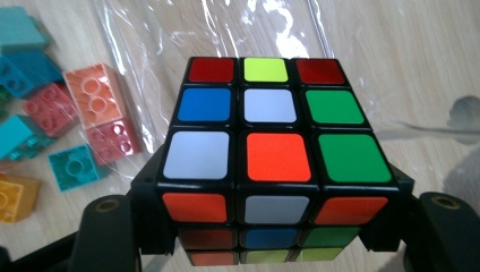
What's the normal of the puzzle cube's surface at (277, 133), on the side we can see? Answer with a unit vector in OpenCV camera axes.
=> (0.02, -0.64, -0.77)
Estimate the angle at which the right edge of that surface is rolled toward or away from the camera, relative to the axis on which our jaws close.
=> 1° away from the camera
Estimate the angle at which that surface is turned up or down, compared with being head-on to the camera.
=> 41° up
